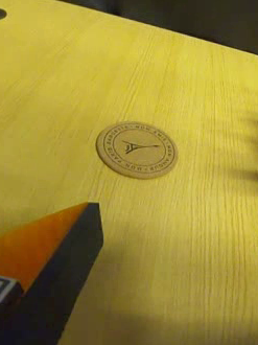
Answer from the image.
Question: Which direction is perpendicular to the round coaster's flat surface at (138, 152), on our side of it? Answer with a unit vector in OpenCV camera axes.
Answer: (0.18, -0.59, -0.78)

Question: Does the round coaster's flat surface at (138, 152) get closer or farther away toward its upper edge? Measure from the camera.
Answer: farther away

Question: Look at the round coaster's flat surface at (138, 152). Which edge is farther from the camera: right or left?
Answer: the right edge

